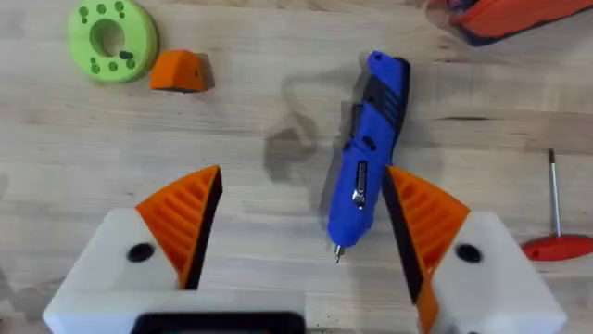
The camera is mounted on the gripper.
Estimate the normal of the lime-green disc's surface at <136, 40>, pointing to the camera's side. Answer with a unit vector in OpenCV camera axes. x=-0.06, y=0.18, z=-0.98
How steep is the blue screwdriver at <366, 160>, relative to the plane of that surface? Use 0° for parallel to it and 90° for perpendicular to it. 3 degrees
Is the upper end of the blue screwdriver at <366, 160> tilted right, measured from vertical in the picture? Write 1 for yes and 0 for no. 1
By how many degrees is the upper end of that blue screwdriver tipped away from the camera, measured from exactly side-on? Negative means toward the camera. -4
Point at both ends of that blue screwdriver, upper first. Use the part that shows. <396, 55> and <336, 263>
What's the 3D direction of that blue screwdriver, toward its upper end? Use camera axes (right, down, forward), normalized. x=0.25, y=-0.96, z=-0.14
